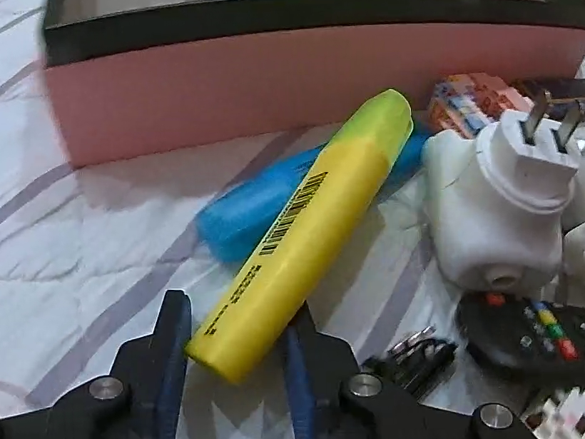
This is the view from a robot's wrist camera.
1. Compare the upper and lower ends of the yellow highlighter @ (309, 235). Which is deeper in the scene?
The upper end
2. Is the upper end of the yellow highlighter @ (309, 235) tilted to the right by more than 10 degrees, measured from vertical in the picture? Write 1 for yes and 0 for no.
1
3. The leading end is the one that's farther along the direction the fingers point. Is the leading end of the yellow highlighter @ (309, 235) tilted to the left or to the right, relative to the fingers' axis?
To the right
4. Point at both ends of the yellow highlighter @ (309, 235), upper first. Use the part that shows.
(397, 91) and (213, 375)
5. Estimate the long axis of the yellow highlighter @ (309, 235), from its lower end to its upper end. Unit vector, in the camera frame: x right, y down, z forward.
[0.50, -0.73, 0.46]
